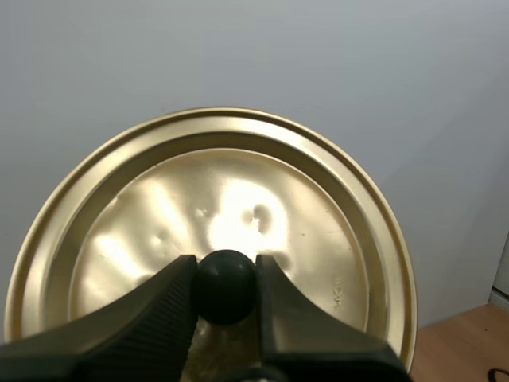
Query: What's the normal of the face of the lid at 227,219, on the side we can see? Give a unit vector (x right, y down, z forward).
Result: x=0.13, y=-0.13, z=-0.98
